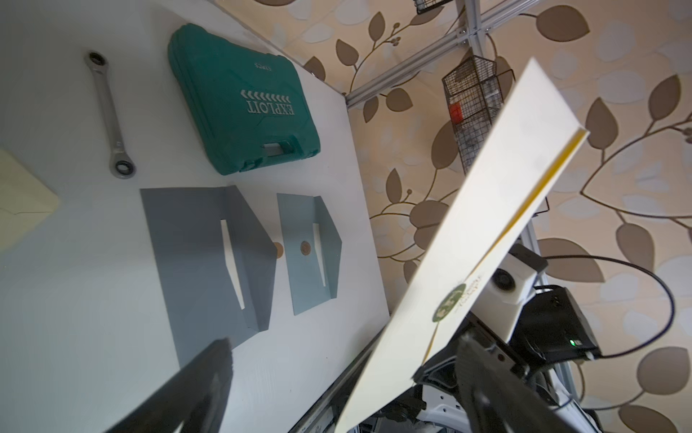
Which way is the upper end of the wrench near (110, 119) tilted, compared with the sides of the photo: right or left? Left.
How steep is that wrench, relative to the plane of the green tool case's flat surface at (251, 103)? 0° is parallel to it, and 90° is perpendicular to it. 2°.
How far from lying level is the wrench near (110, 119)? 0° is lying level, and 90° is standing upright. 1°.
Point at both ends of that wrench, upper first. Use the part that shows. (94, 51) and (124, 178)
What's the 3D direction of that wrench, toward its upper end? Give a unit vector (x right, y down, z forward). x=-0.27, y=-0.96, z=0.02
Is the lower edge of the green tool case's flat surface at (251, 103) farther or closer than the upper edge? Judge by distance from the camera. Closer.
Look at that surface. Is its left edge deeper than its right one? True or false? False.
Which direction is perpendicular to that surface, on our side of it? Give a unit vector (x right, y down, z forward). x=0.83, y=-0.20, z=-0.53
